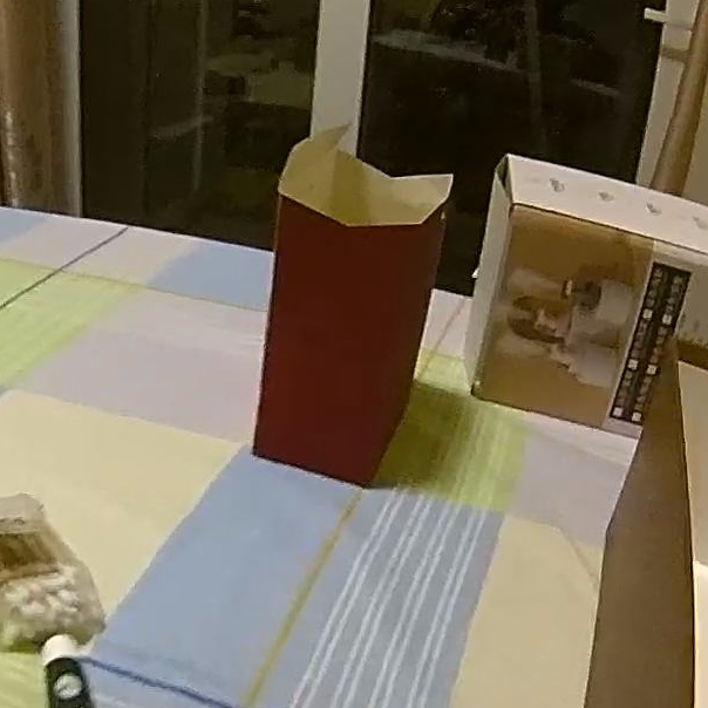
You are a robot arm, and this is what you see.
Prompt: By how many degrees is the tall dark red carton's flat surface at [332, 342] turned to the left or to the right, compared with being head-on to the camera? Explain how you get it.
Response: Normal (right, down, forward): [-0.19, 0.41, -0.89]
Result: left by 13 degrees

